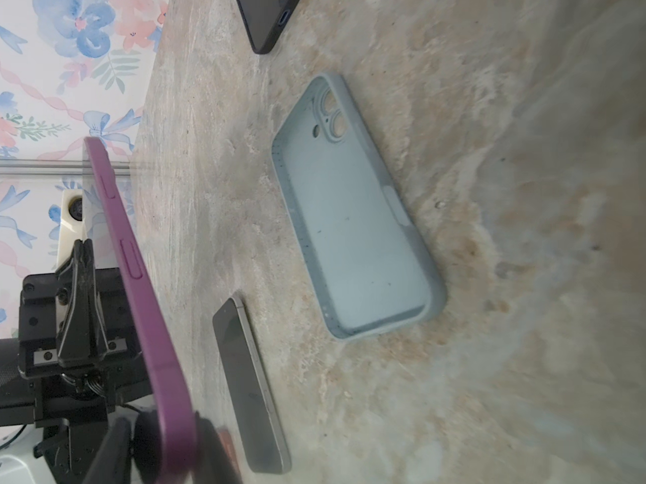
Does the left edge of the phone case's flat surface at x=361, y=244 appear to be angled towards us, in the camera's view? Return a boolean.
false

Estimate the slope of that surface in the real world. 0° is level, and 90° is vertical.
4 deg

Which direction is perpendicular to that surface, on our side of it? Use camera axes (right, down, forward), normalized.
[-0.77, 0.09, -0.63]

